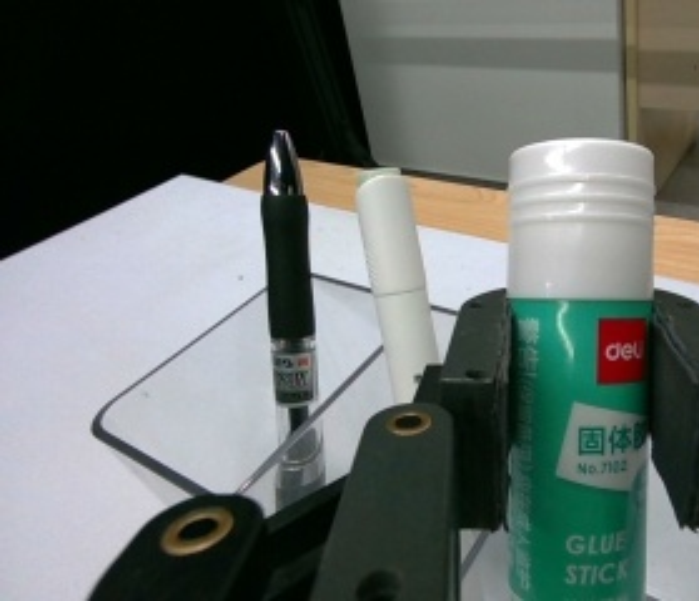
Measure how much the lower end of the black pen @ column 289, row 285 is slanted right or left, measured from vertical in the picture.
3 deg right

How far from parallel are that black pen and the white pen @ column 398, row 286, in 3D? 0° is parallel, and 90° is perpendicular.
13 deg

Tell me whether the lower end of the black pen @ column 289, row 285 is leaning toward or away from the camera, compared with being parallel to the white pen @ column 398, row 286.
Away

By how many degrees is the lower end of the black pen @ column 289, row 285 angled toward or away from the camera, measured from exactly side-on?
12 deg away

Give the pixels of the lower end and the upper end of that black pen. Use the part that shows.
column 298, row 437 and column 280, row 131

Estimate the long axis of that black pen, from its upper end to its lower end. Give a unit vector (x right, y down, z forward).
x=0.03, y=0.98, z=0.22

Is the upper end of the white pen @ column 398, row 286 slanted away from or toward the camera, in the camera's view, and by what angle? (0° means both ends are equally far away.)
1 deg toward

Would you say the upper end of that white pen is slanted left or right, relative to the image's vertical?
Left

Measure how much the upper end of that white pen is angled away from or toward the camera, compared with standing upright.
31 deg away

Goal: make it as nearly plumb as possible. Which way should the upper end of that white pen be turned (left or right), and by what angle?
Turn it 10 deg left

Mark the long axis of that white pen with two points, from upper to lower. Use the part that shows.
column 379, row 170 and column 417, row 399

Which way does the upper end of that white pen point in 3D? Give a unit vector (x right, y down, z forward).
x=-0.16, y=-0.99, z=-0.03

